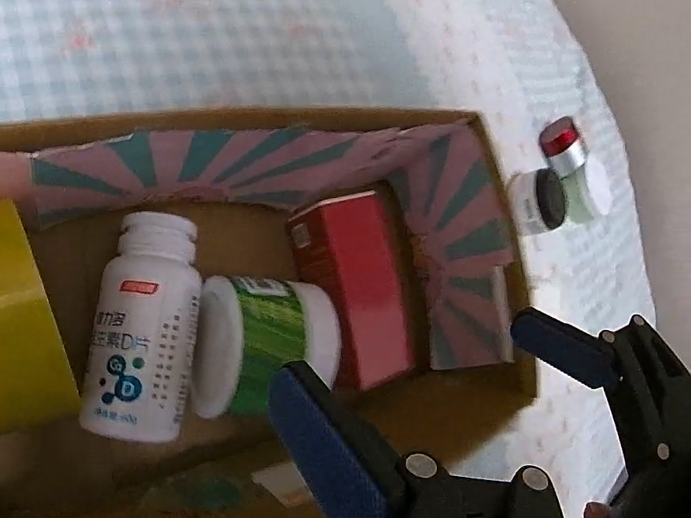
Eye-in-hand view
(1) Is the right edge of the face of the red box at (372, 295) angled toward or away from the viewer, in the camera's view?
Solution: away
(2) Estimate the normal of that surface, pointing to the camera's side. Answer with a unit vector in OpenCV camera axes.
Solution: (0.56, -0.18, -0.81)
